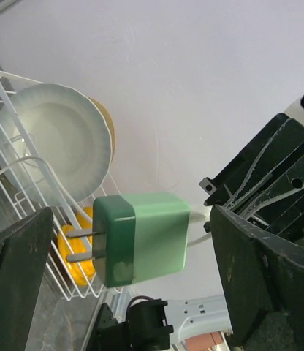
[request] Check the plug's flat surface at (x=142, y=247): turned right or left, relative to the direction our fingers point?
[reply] Right.
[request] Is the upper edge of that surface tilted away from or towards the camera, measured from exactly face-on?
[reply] Towards the camera.
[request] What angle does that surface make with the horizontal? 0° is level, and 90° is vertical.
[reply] 68°.
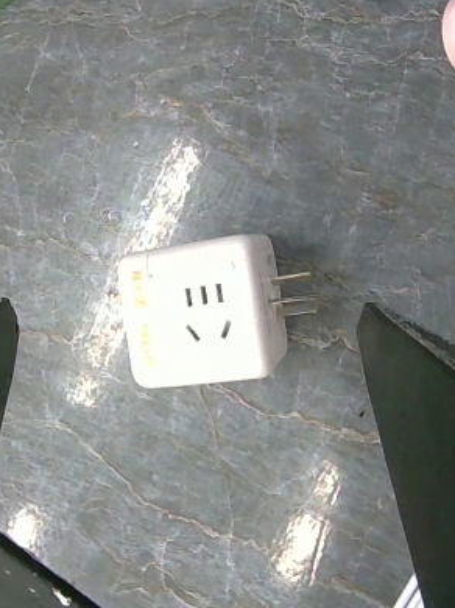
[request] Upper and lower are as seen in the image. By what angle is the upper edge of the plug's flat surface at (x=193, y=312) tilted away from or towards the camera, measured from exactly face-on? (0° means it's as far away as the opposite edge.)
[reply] 8° towards the camera.
